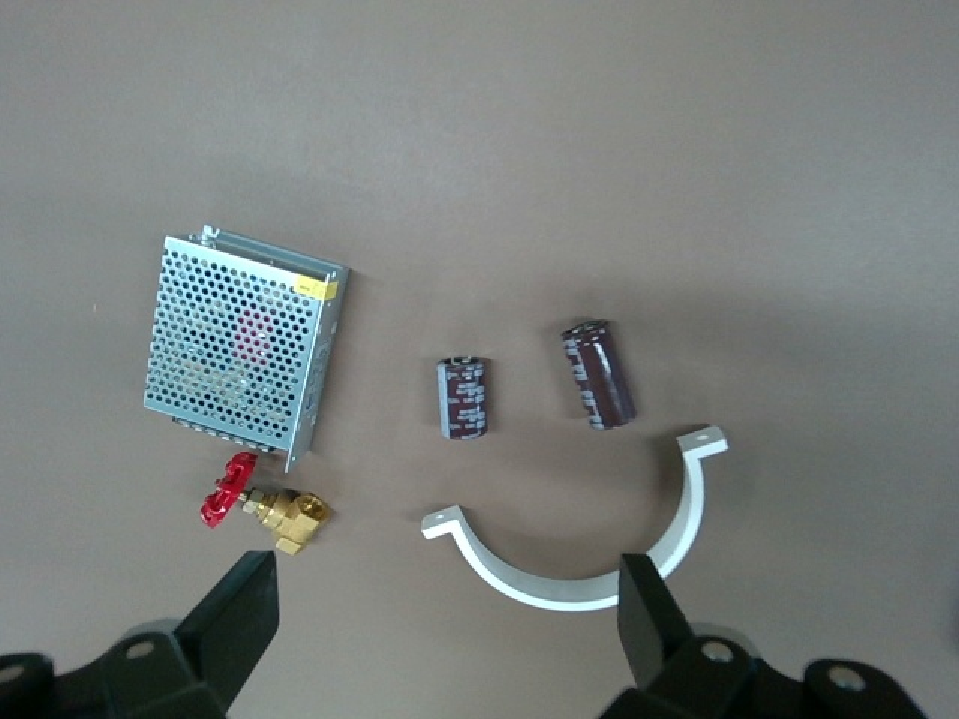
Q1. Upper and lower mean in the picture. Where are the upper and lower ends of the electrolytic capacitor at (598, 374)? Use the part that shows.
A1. (582, 323) and (615, 427)

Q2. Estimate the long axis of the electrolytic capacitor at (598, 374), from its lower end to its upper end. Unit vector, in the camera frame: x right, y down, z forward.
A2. x=-0.32, y=-0.94, z=-0.12

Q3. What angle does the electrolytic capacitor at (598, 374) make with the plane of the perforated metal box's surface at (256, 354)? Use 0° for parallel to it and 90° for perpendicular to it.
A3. 2 degrees.

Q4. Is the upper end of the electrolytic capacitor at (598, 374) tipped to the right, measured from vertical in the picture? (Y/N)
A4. N

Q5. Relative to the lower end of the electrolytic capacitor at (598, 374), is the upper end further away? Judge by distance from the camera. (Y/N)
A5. N

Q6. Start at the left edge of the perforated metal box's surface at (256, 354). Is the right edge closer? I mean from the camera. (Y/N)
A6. Y

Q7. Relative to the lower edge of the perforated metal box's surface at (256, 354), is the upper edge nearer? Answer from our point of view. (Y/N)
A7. Y

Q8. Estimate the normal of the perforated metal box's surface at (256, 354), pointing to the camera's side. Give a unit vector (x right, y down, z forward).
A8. x=-0.13, y=0.22, z=-0.97

